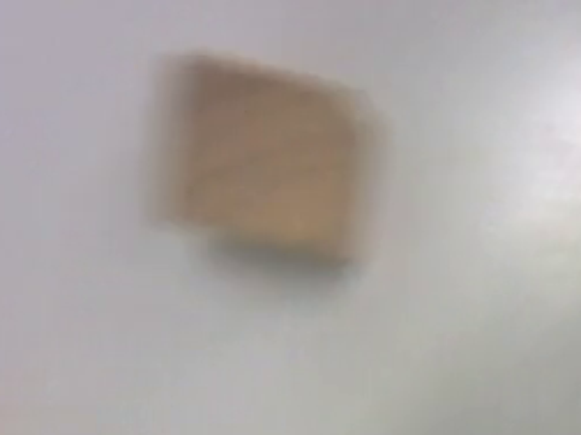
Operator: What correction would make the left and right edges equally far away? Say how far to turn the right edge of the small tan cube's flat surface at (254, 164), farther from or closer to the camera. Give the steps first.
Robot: Normal (right, down, forward): x=-0.26, y=-0.11, z=-0.96
Result: turn it 17 degrees farther from the camera
